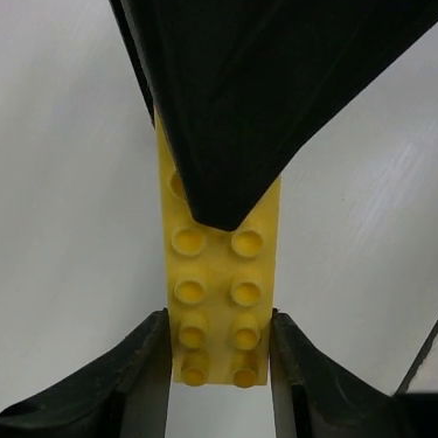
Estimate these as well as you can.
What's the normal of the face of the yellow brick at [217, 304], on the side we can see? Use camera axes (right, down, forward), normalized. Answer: [-0.09, 0.42, -0.91]
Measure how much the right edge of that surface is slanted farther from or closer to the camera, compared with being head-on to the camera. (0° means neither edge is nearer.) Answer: 6° closer
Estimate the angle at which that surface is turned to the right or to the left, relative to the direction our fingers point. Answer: 3° left
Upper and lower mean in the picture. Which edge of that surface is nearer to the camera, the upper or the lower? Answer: upper
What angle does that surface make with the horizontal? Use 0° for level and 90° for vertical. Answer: 24°
